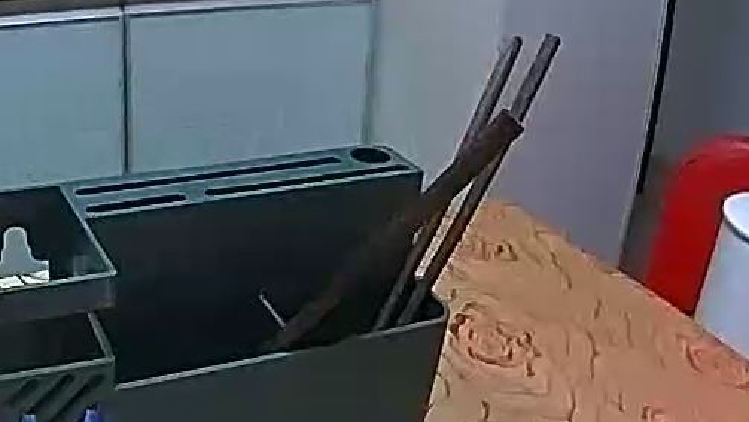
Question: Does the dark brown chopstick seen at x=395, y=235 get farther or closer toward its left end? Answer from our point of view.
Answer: Farther.

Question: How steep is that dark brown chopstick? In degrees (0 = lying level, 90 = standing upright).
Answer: 50 degrees.

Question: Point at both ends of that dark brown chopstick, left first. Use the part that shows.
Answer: x=269, y=348 and x=516, y=118

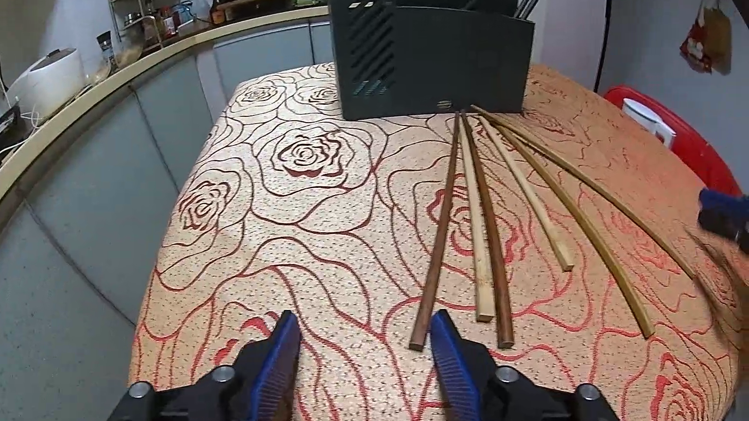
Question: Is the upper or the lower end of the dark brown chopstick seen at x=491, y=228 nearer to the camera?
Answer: Lower.

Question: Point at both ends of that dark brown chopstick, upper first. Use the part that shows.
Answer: x=462, y=111 and x=506, y=349

